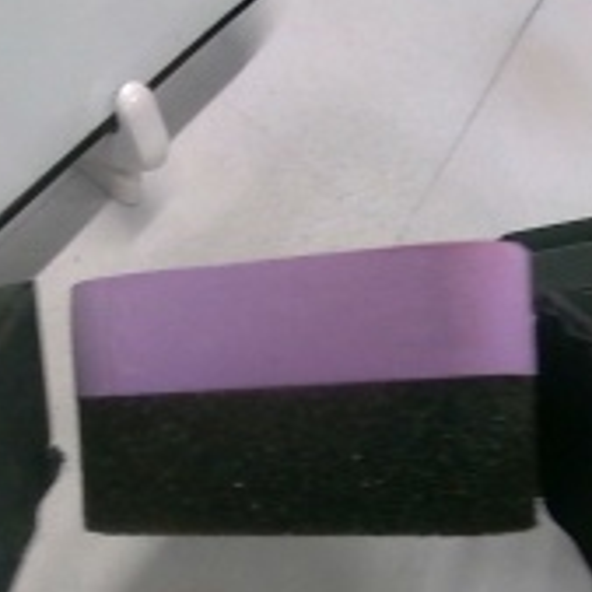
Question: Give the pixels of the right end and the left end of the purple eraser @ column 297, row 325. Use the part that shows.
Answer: column 531, row 308 and column 73, row 341

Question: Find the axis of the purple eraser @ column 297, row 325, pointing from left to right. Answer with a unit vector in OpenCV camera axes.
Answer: (0.99, -0.07, -0.07)

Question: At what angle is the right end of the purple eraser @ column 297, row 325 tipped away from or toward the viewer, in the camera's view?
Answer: 5 deg toward

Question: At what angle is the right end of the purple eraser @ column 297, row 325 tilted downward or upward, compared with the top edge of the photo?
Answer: 4 deg up

